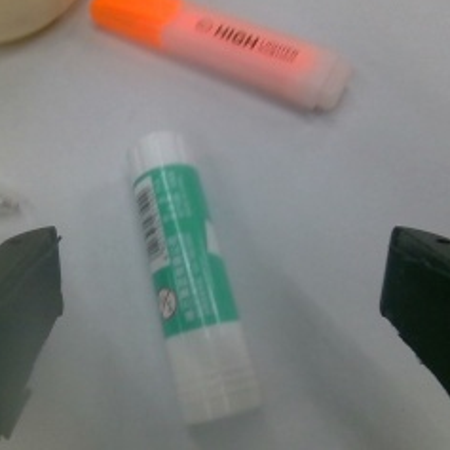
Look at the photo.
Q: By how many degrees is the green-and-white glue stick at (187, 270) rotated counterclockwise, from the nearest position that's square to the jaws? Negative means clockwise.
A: 15
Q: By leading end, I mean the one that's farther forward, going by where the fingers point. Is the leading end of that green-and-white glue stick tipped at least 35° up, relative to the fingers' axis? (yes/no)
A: yes
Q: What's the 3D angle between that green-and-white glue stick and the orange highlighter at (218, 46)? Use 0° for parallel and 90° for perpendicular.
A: 51°
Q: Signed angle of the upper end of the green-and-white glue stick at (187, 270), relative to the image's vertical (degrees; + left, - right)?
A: 12
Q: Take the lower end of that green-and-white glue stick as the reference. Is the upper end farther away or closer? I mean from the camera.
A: farther away
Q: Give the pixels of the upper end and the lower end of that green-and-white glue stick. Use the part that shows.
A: (158, 132) and (218, 419)
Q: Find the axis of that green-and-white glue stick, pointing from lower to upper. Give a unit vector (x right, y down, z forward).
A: x=-0.23, y=-0.92, z=0.32
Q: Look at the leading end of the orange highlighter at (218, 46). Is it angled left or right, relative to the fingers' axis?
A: left
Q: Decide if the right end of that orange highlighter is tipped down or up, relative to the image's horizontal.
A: down
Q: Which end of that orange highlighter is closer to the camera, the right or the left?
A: right
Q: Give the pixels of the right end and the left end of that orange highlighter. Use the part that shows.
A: (345, 85) and (89, 7)
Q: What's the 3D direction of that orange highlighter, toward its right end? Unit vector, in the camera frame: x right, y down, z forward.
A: x=0.90, y=0.39, z=-0.18
